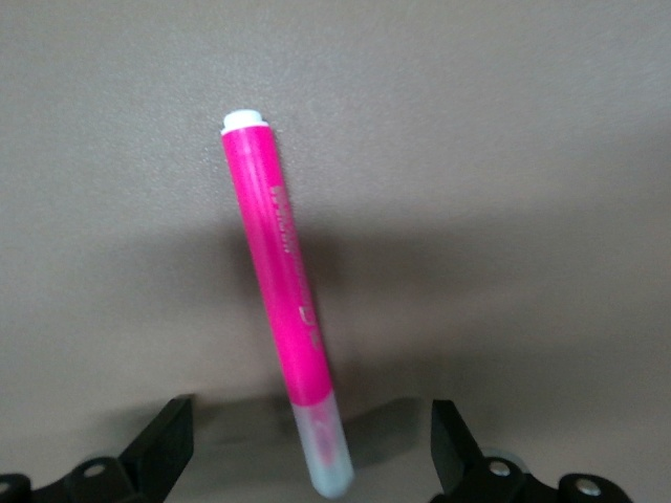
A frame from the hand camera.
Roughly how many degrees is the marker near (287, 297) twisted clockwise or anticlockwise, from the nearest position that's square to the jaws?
12° anticlockwise
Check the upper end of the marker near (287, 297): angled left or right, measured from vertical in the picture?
left
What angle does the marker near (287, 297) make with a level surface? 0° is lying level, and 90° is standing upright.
0°
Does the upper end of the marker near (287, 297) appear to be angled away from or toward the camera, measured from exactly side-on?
toward
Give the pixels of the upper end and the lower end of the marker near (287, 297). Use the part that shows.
(239, 109) and (338, 496)
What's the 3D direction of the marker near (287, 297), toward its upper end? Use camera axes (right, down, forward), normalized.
x=-0.22, y=-0.96, z=-0.17
